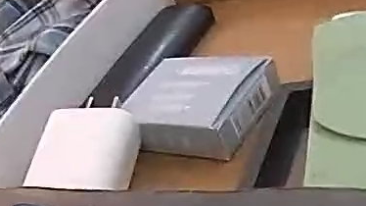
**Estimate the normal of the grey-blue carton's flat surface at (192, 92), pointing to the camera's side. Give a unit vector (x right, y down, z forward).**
[-0.44, -0.74, -0.51]

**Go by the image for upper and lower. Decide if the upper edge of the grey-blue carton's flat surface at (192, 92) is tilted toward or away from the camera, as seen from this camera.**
away

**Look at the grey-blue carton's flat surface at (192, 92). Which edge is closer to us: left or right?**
right

